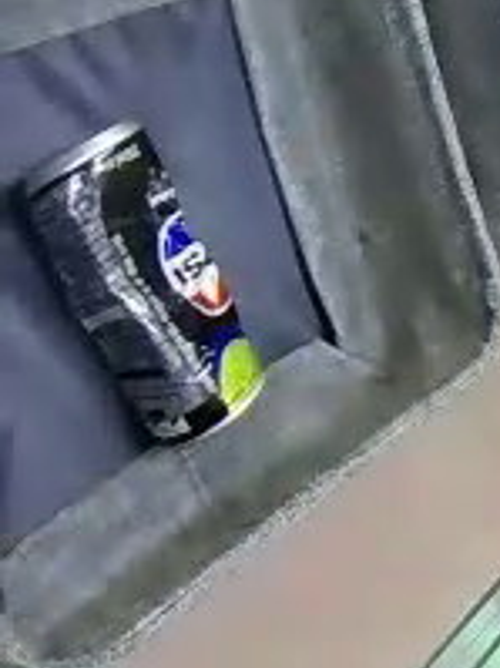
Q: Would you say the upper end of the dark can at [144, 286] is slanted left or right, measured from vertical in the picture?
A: Left.
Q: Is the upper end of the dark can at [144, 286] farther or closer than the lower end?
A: Closer.
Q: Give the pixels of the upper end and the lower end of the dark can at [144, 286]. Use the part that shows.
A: [76, 141] and [220, 427]
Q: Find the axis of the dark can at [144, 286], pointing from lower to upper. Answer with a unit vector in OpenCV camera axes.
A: [-0.48, -0.83, -0.27]
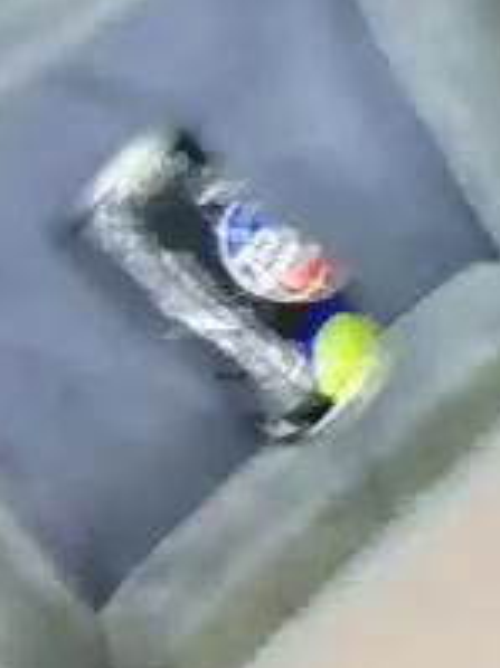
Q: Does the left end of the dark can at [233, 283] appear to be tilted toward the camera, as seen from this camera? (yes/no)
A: Yes.
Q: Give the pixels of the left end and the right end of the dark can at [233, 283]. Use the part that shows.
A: [112, 159] and [360, 402]
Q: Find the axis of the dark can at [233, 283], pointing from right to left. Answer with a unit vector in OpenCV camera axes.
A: [-0.73, -0.65, -0.19]
